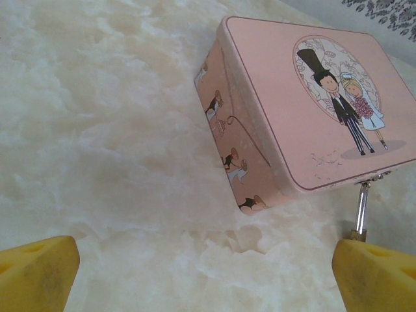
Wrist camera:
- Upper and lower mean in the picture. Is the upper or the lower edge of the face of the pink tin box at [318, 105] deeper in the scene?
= Upper.
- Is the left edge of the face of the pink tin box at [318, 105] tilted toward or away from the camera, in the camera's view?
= Toward.
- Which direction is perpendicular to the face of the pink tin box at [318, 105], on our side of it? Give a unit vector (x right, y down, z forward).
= (0.37, -0.39, -0.84)
